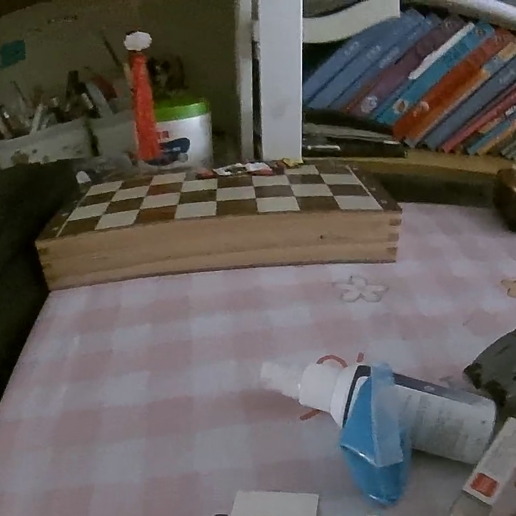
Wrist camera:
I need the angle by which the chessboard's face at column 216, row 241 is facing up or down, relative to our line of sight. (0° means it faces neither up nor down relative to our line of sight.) Down by 18 degrees
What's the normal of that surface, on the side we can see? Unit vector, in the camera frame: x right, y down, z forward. x=0.06, y=0.35, z=-0.94
